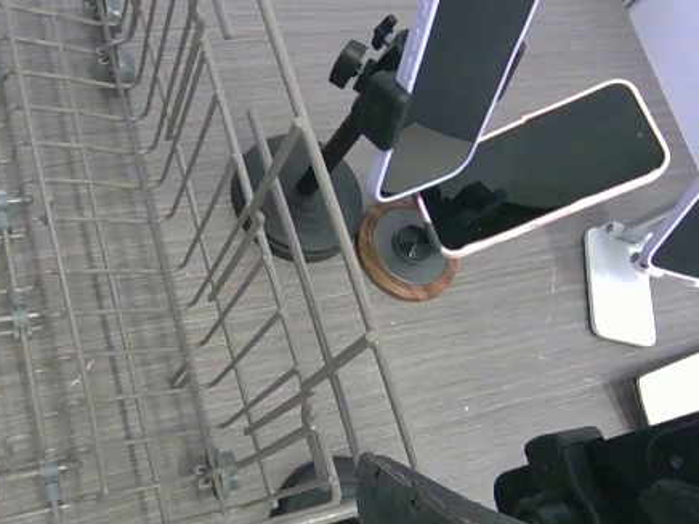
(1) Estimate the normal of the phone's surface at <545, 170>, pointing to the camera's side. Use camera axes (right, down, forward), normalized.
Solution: (-0.15, -0.26, -0.95)
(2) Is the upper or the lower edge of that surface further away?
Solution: Upper.
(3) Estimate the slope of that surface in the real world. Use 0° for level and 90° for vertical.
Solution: 38 deg.
